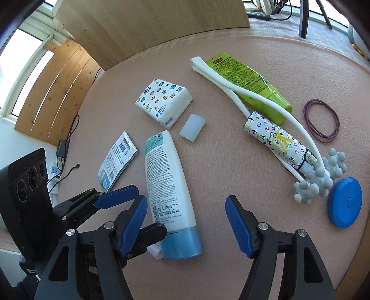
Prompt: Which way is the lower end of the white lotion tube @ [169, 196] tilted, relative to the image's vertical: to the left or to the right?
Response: right

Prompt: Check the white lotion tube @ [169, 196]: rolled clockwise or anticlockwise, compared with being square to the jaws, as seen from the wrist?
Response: anticlockwise

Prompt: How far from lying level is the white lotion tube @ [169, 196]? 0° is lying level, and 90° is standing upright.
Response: 0 degrees

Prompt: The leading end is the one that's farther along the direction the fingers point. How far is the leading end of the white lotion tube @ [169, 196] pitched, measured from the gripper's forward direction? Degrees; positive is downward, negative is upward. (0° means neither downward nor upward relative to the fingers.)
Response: -51

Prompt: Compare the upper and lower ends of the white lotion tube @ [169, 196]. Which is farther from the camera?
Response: upper

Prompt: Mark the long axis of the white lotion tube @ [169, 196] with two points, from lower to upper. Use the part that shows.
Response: [187, 258] and [155, 132]

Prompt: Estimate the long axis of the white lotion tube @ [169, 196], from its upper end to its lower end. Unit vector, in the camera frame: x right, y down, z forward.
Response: [0.27, 0.85, -0.46]

